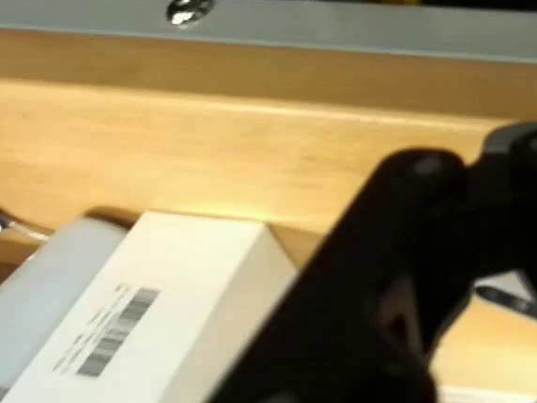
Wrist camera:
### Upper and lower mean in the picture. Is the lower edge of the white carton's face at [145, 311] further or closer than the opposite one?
closer

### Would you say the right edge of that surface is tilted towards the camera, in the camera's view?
yes

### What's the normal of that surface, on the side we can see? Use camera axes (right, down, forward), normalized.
[-0.38, -0.60, -0.70]

